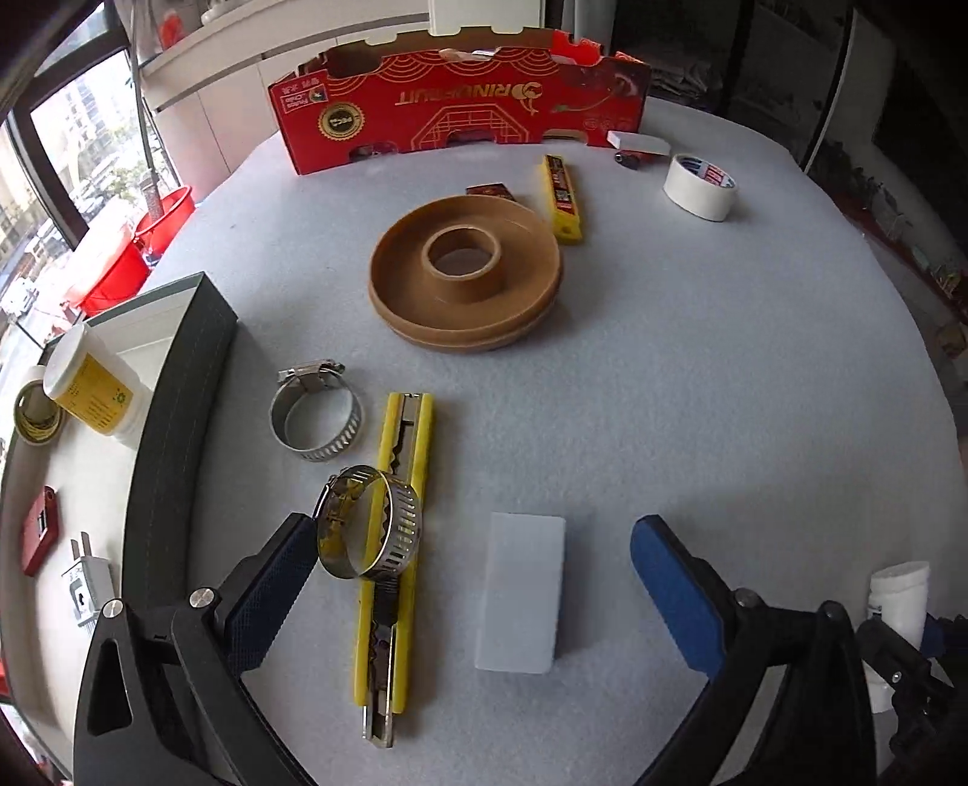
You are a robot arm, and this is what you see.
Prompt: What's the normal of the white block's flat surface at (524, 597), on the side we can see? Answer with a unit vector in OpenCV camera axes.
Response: [-0.02, -0.48, -0.87]

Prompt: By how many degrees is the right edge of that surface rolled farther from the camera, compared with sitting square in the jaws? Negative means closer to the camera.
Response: -3

